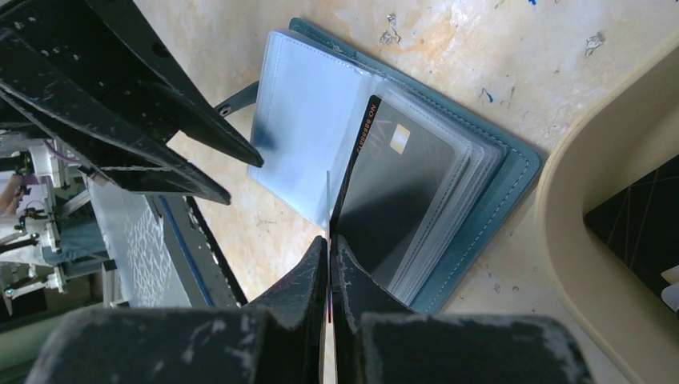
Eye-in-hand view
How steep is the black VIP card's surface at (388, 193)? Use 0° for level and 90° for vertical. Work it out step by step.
Normal (right, down, forward): (-0.78, 0.11, -0.61)
Up: (-0.72, 0.15, -0.67)
Result: 6°
